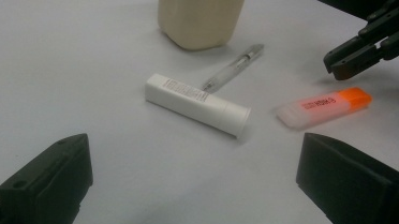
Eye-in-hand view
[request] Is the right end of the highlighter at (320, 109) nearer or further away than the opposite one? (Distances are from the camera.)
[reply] further away
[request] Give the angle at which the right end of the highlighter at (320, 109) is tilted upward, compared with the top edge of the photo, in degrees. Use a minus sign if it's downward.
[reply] 17
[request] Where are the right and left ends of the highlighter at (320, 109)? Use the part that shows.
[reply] (370, 94) and (278, 121)
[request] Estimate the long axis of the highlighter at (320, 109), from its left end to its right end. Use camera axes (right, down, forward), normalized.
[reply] (0.87, -0.21, 0.45)
